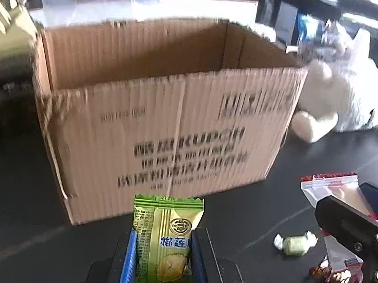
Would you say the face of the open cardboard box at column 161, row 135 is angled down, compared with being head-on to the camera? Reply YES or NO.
YES
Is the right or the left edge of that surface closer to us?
left
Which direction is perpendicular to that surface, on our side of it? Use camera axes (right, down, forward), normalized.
(0.38, 0.64, -0.67)
